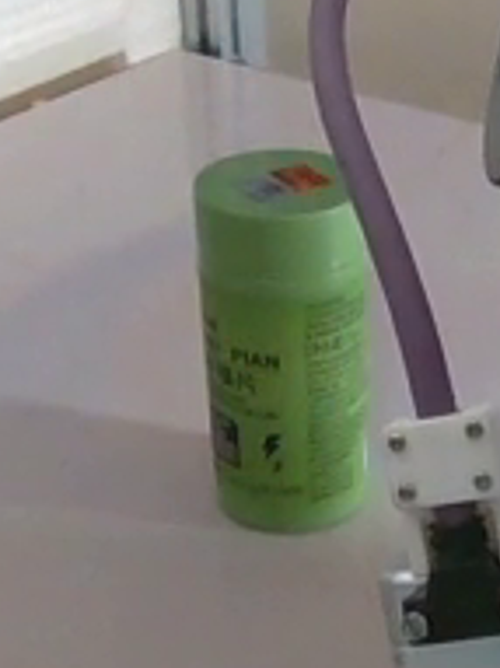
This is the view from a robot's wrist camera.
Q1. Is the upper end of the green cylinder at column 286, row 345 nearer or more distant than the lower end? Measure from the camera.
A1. nearer

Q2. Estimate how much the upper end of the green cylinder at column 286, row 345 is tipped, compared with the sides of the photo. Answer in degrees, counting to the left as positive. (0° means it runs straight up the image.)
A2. 6

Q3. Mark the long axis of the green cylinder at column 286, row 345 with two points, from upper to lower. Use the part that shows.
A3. column 266, row 151 and column 305, row 530

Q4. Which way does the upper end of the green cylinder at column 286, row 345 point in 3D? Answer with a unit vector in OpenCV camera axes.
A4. x=-0.10, y=-0.89, z=-0.45

